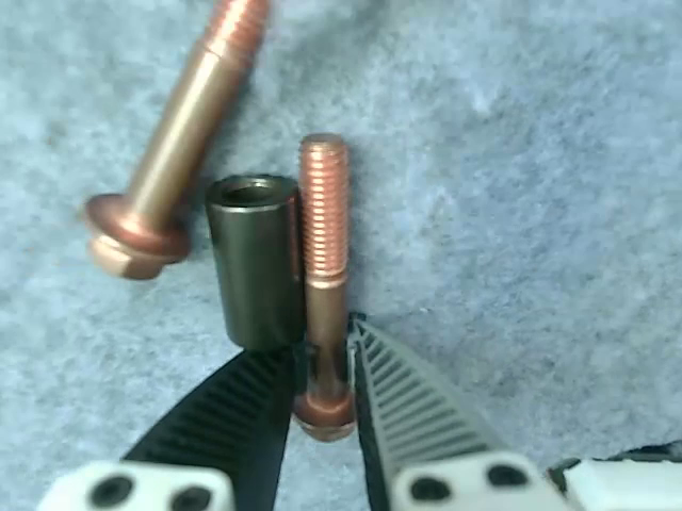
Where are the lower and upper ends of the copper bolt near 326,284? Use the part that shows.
326,440 and 325,134
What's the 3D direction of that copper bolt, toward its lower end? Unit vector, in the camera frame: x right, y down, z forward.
x=-0.01, y=0.84, z=0.54
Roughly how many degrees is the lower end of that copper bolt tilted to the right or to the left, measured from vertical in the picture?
0 degrees
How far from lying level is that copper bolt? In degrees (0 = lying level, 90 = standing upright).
1 degree
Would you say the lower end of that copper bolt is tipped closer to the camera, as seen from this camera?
nope
